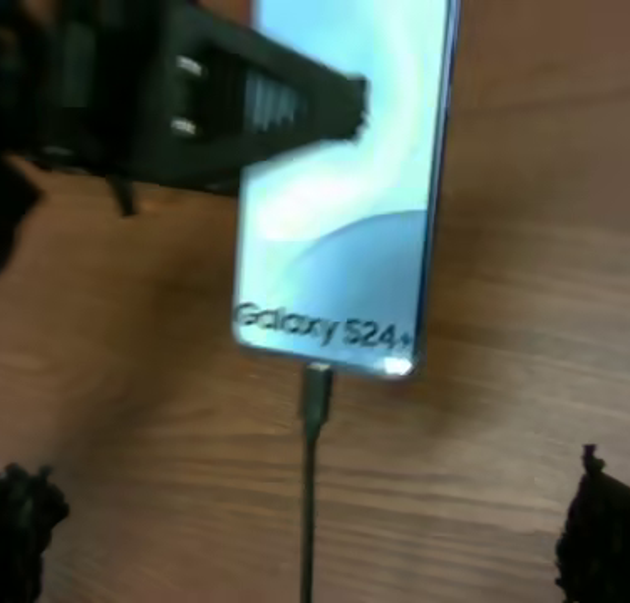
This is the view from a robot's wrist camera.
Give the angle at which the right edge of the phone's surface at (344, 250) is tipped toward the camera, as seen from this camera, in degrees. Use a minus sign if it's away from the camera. 19
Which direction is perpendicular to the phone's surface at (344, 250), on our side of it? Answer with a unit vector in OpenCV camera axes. [-0.38, 0.02, -0.92]
